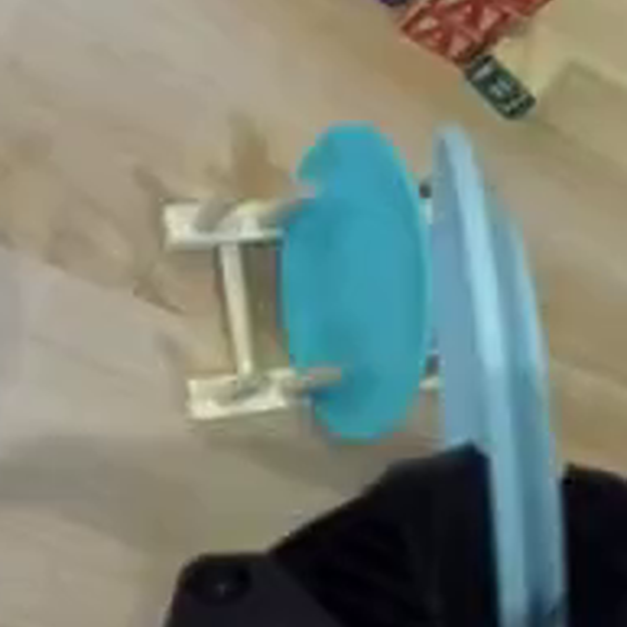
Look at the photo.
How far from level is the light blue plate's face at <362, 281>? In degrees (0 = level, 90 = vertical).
81°.
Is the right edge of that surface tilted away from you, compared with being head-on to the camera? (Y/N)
N
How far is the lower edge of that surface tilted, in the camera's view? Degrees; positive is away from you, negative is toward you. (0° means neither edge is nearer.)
0
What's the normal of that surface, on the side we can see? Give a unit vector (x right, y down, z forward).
[-0.90, 0.02, -0.44]
